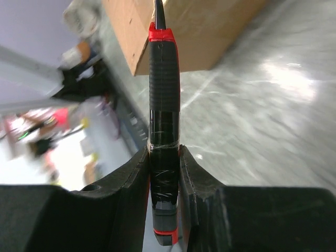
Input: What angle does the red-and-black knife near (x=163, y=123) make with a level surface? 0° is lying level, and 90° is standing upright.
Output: 6 degrees
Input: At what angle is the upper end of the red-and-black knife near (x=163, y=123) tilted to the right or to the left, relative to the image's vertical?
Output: to the left by 1 degree
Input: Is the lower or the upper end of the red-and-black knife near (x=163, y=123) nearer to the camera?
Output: the upper end
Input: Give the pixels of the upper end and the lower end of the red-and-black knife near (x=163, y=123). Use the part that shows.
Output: (x=161, y=0) and (x=166, y=245)
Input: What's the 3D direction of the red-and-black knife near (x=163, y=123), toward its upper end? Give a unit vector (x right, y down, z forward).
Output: (-0.02, -0.99, -0.13)
